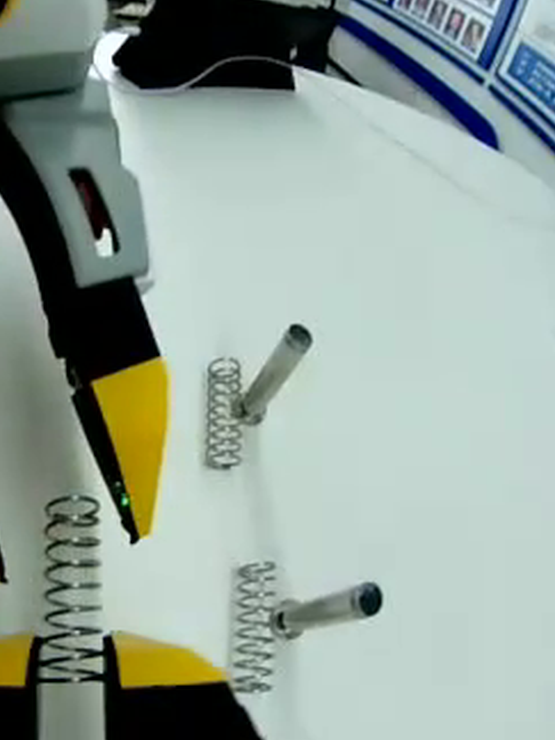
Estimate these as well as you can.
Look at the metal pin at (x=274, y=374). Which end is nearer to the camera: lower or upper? the upper end
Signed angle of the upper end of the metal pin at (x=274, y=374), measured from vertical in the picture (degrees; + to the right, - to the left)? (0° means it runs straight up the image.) 34
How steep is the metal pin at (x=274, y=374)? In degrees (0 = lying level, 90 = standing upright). 89°
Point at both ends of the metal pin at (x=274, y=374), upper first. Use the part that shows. (x=305, y=328) and (x=242, y=421)
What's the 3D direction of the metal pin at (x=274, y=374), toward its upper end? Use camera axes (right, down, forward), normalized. (0.39, -0.56, -0.73)
